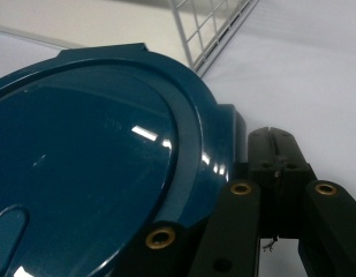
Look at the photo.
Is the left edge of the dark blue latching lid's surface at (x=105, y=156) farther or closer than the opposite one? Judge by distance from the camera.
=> Farther.
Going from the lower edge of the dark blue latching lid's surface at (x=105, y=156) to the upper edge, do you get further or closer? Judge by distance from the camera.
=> Further.
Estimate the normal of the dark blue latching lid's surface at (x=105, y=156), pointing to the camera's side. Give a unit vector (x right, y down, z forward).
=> x=-0.26, y=-0.44, z=-0.86
